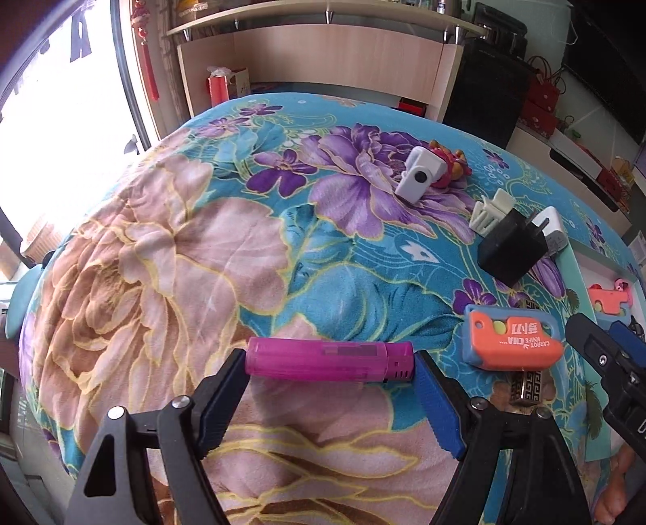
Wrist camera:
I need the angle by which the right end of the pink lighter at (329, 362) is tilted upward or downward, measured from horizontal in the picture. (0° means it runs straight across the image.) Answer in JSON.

{"direction": "down", "degrees": 2}

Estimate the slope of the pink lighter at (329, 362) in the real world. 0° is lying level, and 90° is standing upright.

2 degrees

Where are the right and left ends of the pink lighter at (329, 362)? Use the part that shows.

(413, 361) and (245, 356)

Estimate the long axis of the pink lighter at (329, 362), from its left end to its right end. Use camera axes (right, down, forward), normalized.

[1.00, 0.03, -0.02]

